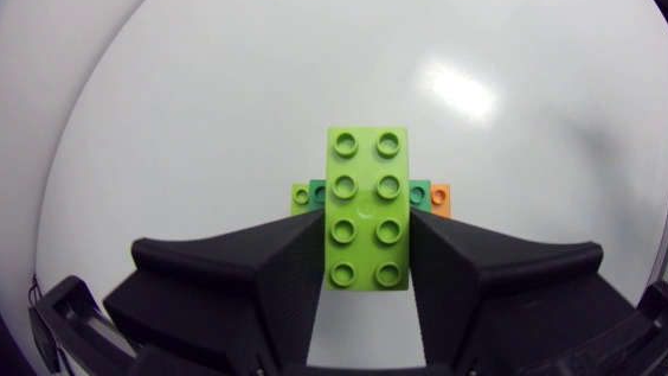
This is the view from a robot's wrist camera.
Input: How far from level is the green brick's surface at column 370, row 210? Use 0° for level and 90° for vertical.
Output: 5°
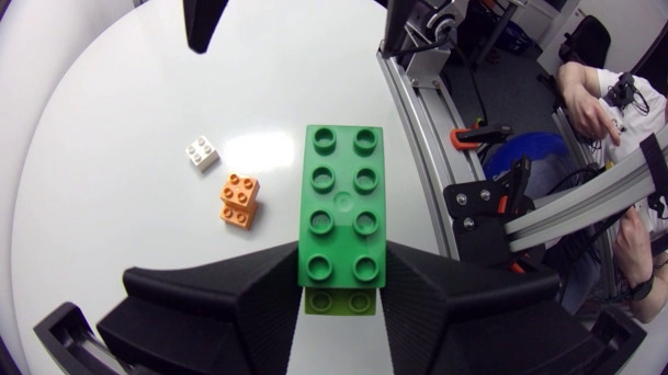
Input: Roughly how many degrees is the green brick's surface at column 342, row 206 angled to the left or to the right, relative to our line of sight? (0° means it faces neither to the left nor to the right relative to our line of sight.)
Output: To the right by 2°
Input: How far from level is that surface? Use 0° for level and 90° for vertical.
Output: 8°
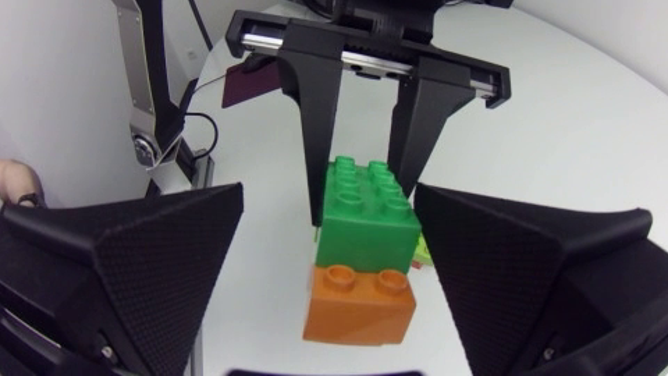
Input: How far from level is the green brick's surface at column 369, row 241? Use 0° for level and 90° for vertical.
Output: 59°
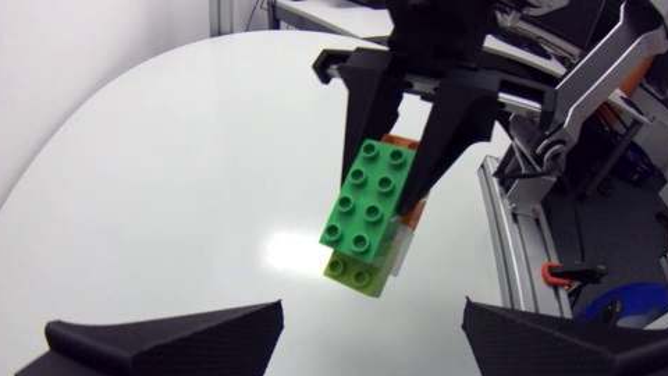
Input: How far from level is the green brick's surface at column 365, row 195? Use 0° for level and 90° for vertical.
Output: 32°
